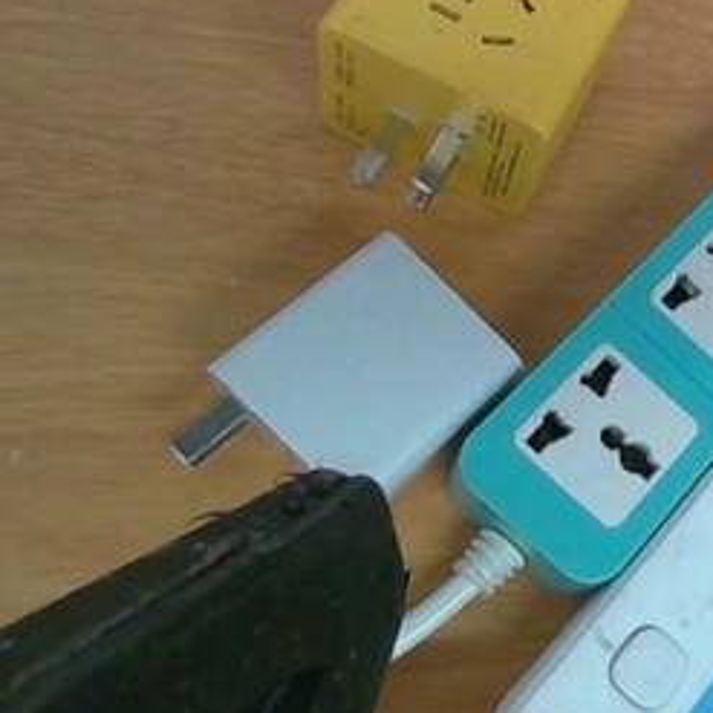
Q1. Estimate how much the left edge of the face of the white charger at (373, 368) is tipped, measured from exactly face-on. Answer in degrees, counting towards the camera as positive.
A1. 0

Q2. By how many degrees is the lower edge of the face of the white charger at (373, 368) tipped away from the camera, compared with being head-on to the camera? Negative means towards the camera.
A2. -14

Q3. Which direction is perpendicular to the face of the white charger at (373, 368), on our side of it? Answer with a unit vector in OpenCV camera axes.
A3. (-0.02, -0.25, -0.97)

